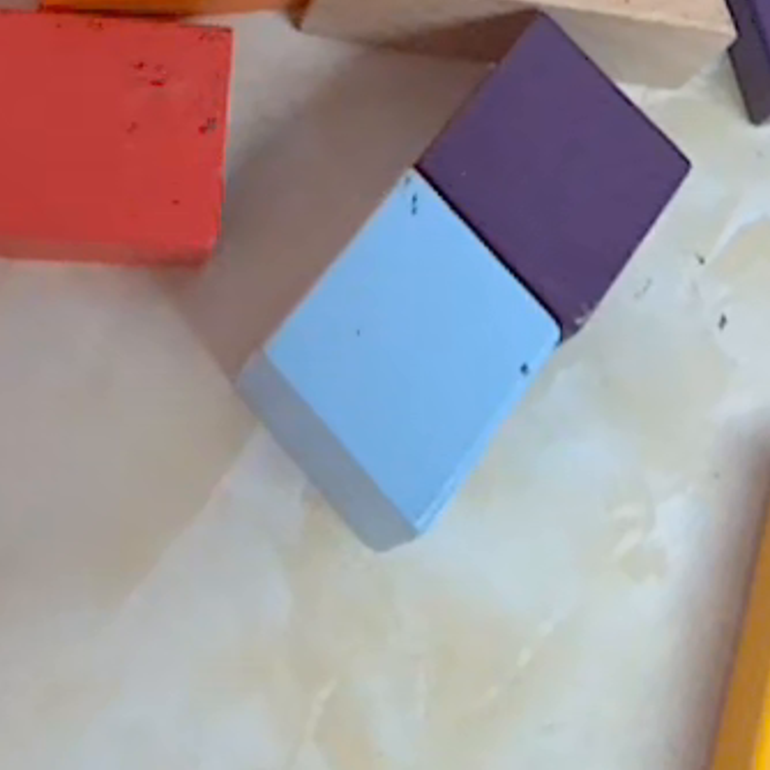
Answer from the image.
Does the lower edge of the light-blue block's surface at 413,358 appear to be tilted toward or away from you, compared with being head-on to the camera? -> toward
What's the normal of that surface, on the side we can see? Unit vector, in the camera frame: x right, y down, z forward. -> [0.20, -0.13, -0.97]
